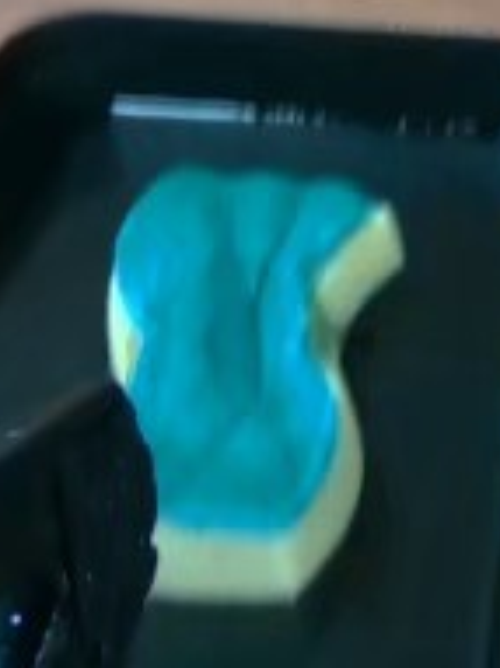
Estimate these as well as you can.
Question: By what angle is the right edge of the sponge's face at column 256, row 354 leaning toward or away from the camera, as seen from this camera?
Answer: Toward by 8°

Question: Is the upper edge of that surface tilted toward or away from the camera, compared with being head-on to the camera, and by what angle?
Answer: Away by 44°

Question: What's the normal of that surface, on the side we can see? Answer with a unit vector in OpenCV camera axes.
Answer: x=-0.10, y=-0.71, z=-0.70

